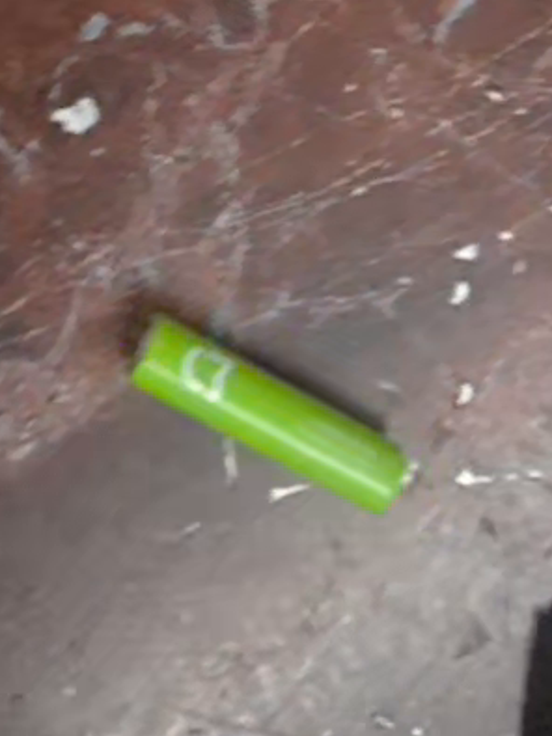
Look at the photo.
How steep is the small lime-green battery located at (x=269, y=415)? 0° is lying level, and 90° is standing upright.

0 degrees.

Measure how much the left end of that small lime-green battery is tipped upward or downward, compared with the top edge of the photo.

28 degrees up.

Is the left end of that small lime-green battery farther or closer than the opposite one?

Closer.

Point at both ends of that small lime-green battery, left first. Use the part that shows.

(x=140, y=346) and (x=403, y=488)

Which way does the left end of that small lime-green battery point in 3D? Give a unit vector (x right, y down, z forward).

[-0.87, -0.42, -0.26]

